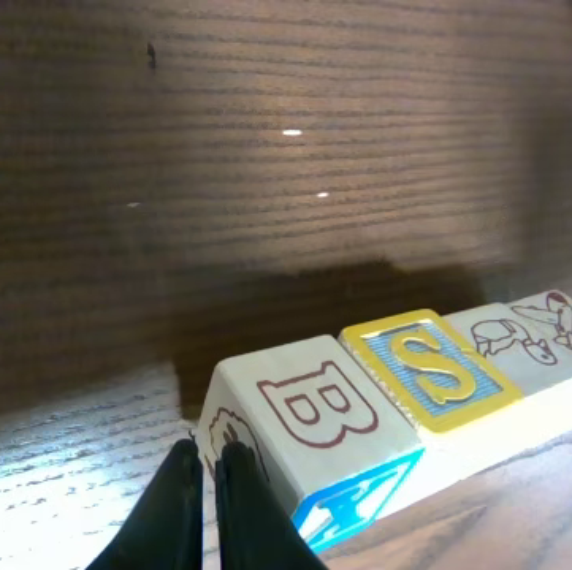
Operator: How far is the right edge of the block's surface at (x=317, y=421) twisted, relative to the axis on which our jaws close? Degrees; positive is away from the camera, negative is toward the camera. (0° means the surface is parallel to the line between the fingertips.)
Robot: 8
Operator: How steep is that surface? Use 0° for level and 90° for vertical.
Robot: 58 deg
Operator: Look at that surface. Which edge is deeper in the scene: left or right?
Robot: right
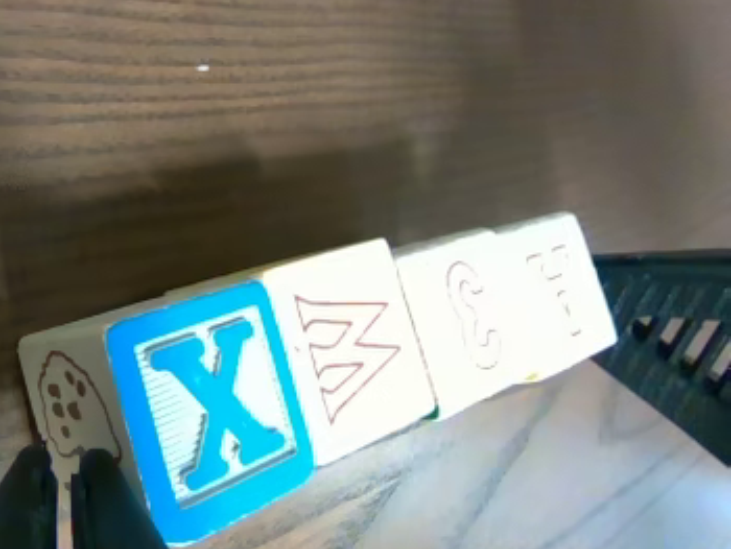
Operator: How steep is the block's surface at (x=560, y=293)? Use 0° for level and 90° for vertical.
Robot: 15 deg
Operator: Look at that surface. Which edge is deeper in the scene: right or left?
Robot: right
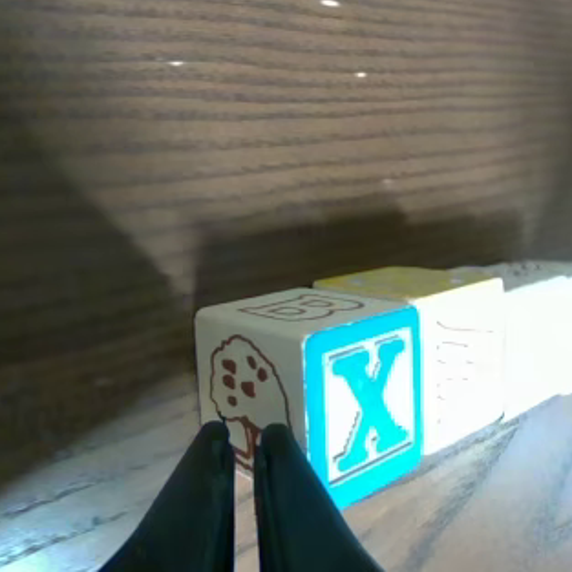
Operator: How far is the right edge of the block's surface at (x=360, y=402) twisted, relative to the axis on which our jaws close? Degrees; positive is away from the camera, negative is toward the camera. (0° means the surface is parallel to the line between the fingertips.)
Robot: 36
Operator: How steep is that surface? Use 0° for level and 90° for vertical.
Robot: 3 deg
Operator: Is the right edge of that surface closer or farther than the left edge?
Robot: farther
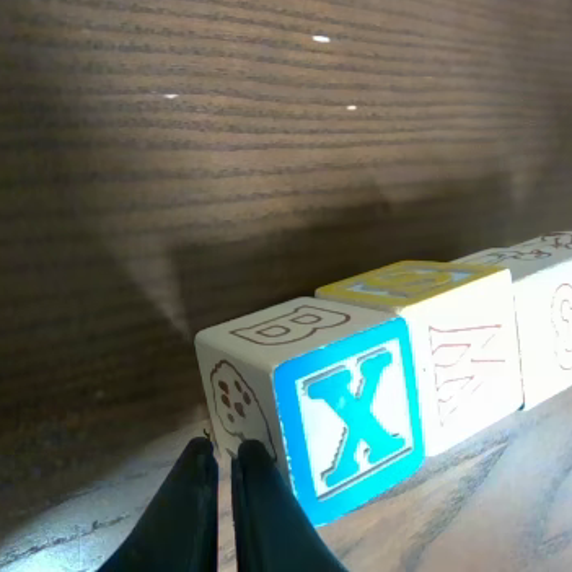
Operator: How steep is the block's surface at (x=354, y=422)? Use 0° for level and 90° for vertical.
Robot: 8 deg
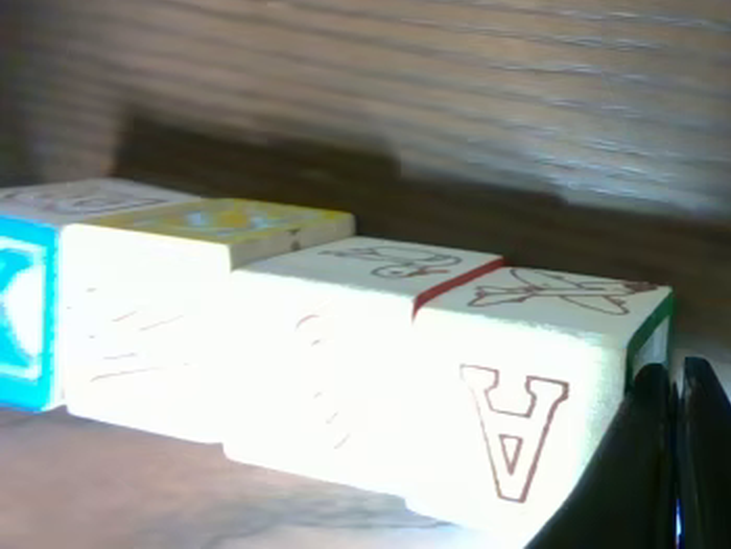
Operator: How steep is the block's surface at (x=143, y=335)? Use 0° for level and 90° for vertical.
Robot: 3 deg
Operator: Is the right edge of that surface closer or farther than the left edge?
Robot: closer
